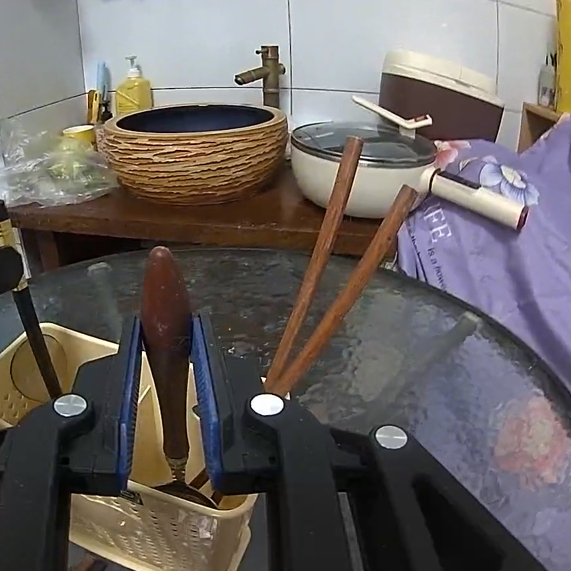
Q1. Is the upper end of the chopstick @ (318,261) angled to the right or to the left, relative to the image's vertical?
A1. right

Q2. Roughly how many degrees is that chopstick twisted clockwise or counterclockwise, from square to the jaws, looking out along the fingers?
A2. CW by 16°

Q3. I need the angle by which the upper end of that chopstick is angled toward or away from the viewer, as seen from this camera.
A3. toward by 9°

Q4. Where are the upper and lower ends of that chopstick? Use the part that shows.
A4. (356,136) and (269,383)

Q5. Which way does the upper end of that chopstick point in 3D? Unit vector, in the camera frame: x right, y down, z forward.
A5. x=0.33, y=-0.92, z=-0.23

